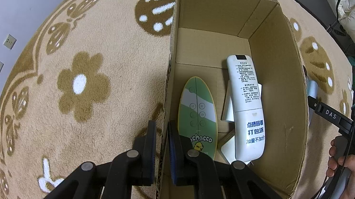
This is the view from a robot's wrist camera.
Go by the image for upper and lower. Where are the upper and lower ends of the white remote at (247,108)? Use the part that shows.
(237,53) and (249,162)

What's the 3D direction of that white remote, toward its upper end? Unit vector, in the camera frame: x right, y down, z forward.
[-0.04, -0.98, 0.21]

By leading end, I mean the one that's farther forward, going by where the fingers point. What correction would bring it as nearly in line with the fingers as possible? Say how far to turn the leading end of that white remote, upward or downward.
Turn it 58 degrees down.

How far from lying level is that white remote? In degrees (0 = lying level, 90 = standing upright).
1 degree.

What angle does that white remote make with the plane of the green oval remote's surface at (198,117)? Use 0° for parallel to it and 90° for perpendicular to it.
2 degrees.

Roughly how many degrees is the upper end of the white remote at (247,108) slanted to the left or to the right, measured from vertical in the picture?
6 degrees left.

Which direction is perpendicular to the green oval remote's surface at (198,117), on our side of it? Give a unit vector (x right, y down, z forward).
[0.09, -0.24, -0.97]

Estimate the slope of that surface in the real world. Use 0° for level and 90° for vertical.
5 degrees.

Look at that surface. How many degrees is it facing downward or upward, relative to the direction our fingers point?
34 degrees up.

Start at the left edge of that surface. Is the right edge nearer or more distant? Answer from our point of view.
More distant.

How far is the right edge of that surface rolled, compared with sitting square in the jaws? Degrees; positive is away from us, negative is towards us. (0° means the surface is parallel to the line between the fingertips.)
-1

